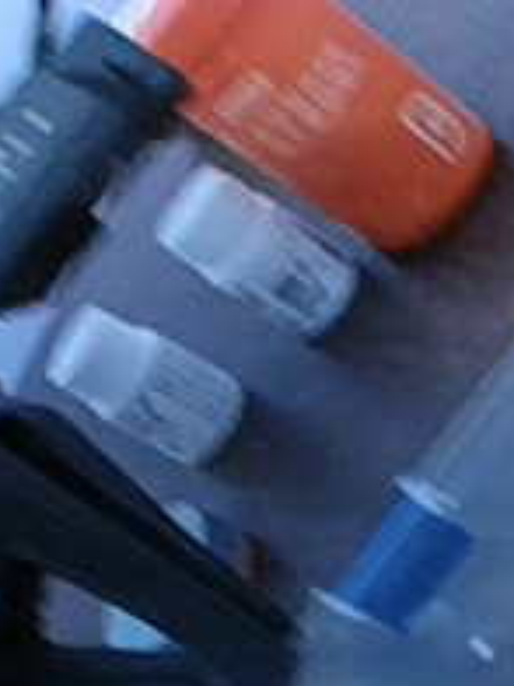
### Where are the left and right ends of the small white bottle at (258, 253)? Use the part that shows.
(172, 197) and (343, 310)

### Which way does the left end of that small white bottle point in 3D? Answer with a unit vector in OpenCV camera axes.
x=-0.80, y=-0.52, z=-0.30

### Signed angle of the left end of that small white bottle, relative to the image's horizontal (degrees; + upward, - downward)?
33

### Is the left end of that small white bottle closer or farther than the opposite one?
Closer

